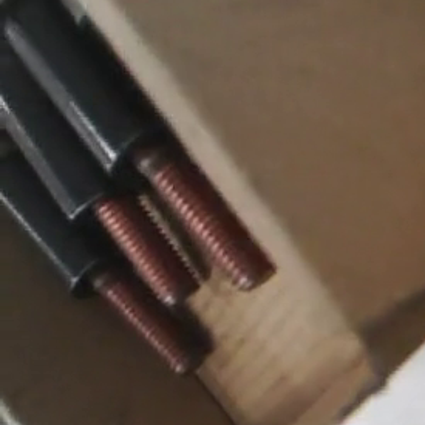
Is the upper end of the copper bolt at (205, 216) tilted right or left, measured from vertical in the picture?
Left
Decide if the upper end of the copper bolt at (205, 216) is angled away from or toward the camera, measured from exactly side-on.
Away from the camera
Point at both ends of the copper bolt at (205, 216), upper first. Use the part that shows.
(147, 144) and (260, 284)
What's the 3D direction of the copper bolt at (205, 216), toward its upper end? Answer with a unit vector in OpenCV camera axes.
[-0.58, -0.77, 0.28]
